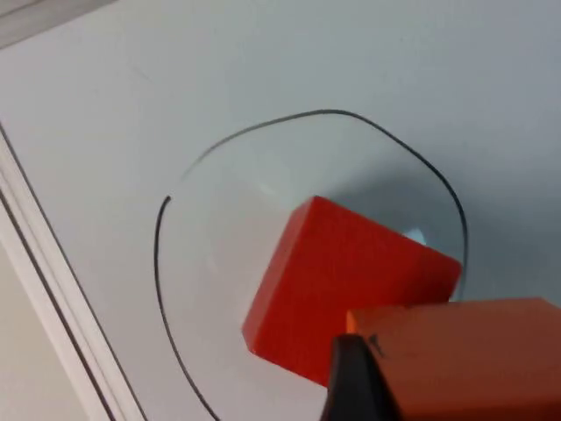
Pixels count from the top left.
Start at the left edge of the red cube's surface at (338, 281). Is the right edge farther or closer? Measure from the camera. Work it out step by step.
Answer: Normal (right, down, forward): (0.09, -0.12, -0.99)
Result: Farther
